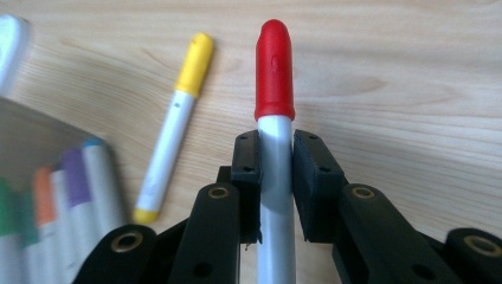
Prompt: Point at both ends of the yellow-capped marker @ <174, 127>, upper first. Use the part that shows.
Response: <207, 34> and <141, 223>

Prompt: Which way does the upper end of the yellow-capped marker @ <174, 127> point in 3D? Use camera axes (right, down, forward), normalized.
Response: (0.29, -0.95, 0.12)

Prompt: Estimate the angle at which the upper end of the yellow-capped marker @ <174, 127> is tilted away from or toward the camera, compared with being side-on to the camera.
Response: 6° away

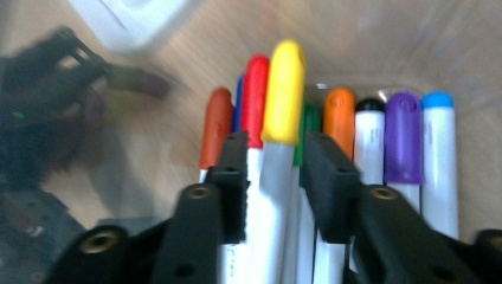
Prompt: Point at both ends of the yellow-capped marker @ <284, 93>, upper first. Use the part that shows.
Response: <290, 39> and <279, 143>

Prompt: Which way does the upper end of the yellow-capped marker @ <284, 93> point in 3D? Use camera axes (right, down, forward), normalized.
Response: (0.12, -0.99, 0.07)

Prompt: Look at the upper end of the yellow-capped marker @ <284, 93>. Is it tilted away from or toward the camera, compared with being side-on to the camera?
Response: away

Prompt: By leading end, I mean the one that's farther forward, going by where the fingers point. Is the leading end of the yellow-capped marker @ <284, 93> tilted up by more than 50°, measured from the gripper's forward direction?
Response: yes

